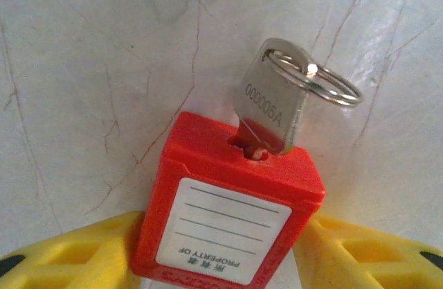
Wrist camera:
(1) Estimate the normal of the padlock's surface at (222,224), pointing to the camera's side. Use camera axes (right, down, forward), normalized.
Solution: x=-0.03, y=0.50, z=-0.87
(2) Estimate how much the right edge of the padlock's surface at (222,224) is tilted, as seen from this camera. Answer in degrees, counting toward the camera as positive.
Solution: 2
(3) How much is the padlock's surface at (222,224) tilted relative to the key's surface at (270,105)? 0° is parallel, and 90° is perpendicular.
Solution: 58°.
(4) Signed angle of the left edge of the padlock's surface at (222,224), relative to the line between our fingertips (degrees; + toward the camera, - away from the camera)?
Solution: -2
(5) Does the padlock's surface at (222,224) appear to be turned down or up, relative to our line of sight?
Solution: Down.
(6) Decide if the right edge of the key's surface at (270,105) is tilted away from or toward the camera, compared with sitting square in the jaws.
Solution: Toward.
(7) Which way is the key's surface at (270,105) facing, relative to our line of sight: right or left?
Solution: Left.
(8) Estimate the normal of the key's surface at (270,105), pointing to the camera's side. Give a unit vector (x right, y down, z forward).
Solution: x=-0.80, y=-0.02, z=-0.60
